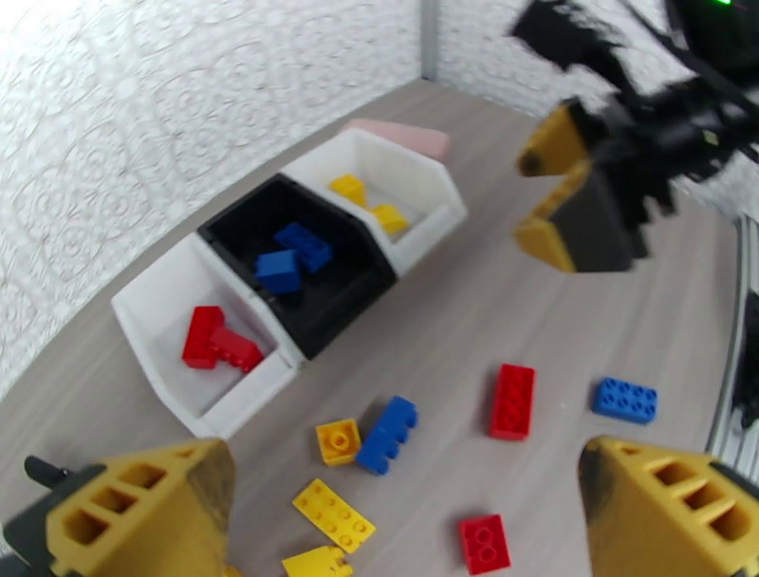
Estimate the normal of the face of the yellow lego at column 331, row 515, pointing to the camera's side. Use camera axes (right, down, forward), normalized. x=-0.05, y=-0.62, z=-0.79
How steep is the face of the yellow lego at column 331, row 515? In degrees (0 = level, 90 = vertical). 1°.
